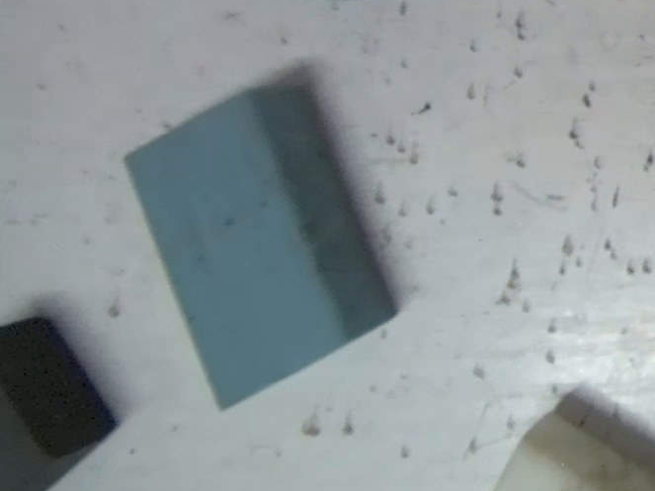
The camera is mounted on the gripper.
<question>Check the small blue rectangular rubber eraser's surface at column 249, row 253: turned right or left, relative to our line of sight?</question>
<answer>Left</answer>
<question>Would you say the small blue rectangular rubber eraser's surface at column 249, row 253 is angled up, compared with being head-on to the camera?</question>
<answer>No</answer>
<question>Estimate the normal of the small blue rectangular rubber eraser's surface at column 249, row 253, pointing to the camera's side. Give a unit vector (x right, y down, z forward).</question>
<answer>[-0.68, 0.21, -0.70]</answer>
